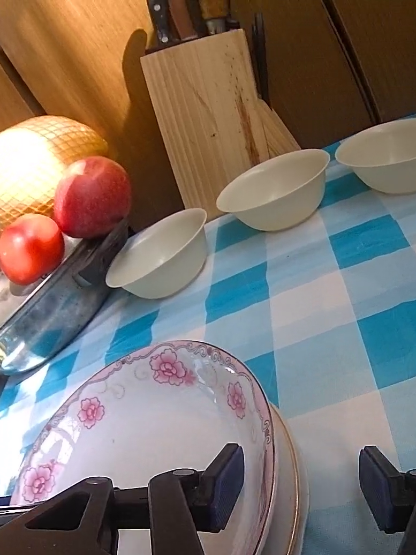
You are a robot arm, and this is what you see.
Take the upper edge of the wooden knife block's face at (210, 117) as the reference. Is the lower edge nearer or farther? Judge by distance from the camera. farther
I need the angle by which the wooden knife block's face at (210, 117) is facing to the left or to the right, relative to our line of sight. left by 7 degrees
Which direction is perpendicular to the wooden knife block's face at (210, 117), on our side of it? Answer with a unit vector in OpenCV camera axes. (-0.09, 0.56, -0.82)
